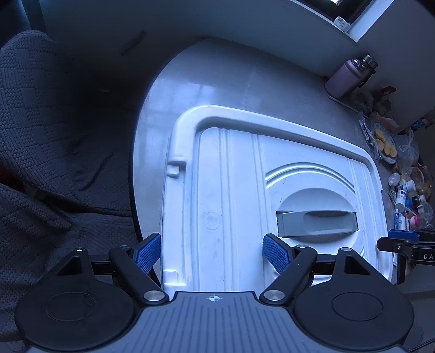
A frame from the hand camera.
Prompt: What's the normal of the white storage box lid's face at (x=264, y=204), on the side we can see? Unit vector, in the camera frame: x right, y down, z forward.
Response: x=0.28, y=-0.37, z=-0.88

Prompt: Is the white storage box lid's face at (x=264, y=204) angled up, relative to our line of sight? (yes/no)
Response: Yes

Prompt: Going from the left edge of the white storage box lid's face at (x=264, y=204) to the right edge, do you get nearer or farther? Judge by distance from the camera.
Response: Farther

